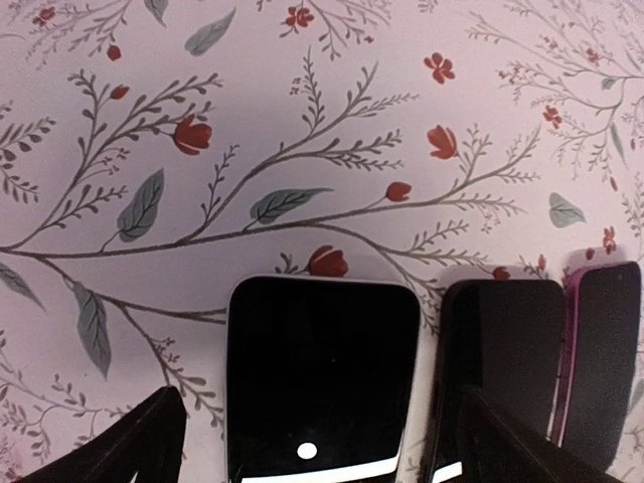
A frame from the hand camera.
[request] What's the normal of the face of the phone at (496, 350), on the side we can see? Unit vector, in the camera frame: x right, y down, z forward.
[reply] x=0.16, y=-0.06, z=-0.98
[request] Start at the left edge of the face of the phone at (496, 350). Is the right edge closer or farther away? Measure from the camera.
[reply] Farther away.
